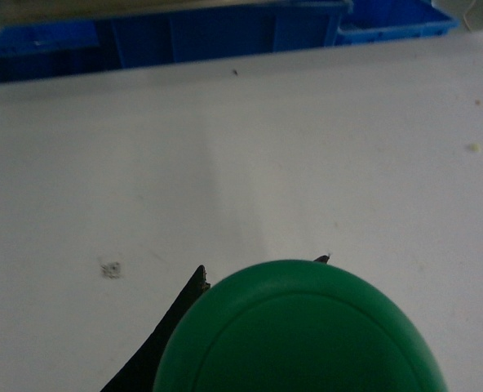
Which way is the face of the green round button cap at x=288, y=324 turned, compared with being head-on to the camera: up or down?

Up.

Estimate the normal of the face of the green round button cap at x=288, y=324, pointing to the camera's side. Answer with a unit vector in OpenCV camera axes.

[-0.03, -0.60, -0.80]

